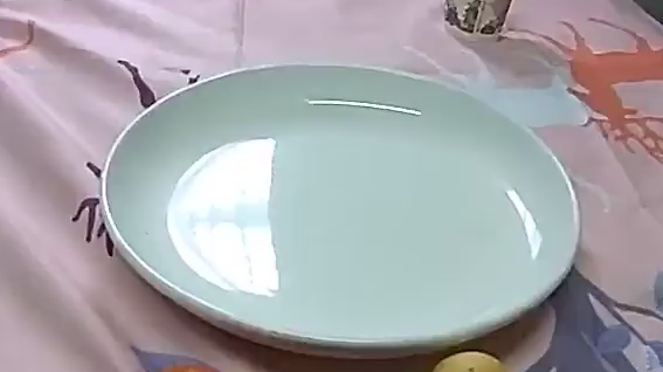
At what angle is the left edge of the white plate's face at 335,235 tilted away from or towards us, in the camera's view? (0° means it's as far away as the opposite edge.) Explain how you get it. Normal (right, down, forward): x=0.07, y=-0.81, z=-0.58
Result: Towards by 7 degrees
